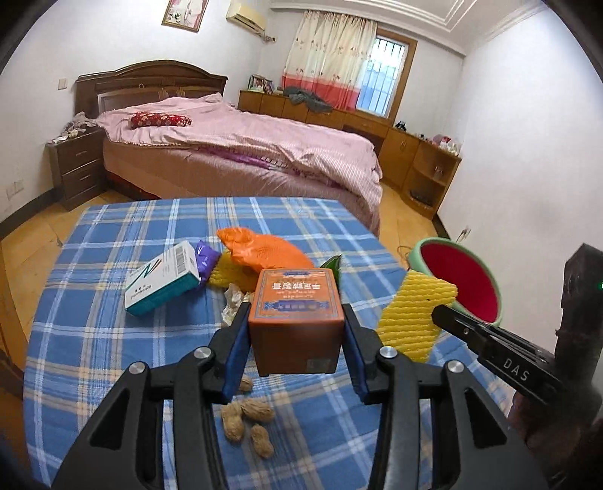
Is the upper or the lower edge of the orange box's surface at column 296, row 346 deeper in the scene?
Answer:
lower
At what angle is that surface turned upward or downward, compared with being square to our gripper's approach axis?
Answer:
down by 7 degrees
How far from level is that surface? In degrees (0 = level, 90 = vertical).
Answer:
76 degrees
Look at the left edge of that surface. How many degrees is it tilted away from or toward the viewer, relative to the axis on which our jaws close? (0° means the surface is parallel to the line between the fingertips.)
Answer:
0 degrees
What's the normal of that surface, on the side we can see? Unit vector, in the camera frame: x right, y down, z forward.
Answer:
[0.02, 0.36, -0.93]
